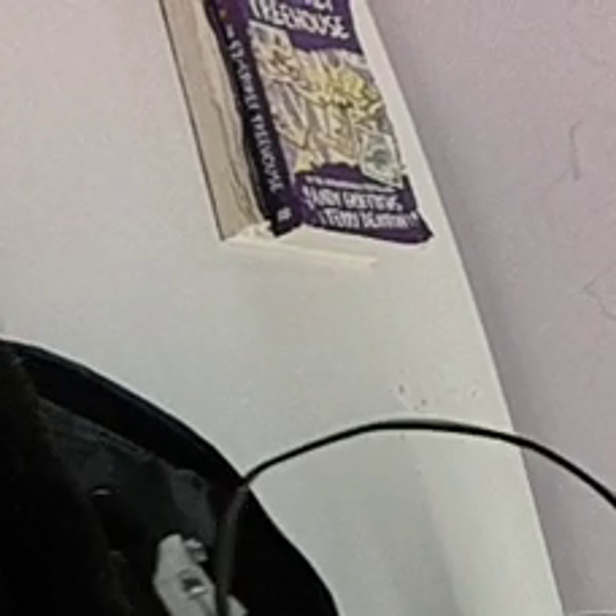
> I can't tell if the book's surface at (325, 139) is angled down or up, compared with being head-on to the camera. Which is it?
up
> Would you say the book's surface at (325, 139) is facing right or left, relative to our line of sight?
right
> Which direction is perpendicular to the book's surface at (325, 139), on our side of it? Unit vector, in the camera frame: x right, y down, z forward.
(0.77, -0.33, -0.54)
